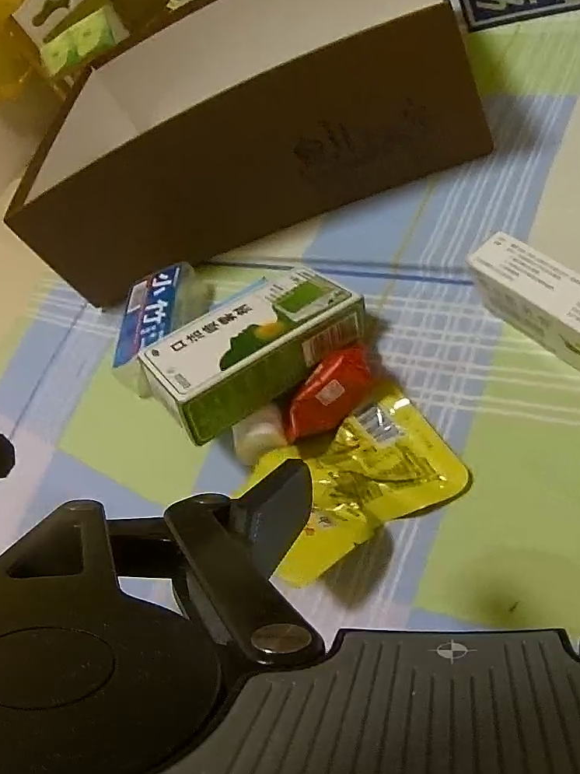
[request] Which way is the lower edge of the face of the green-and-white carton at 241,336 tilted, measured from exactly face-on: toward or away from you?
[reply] toward me
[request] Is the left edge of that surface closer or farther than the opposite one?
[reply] farther
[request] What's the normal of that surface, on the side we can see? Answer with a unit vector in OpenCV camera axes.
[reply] [-0.19, -0.74, -0.65]
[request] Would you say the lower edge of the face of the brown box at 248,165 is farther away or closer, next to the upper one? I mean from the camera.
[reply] farther away
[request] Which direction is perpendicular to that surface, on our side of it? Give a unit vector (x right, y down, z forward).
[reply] [0.05, 0.86, -0.51]
